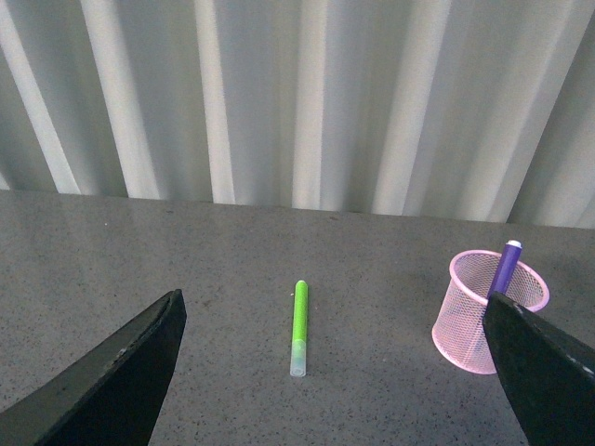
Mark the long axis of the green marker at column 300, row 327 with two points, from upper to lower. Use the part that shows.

column 301, row 281 and column 297, row 376

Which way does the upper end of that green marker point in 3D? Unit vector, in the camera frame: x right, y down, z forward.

x=0.04, y=-0.54, z=0.84

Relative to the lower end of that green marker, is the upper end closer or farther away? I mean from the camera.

farther away

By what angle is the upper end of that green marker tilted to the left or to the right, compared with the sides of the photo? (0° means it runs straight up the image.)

right by 2°

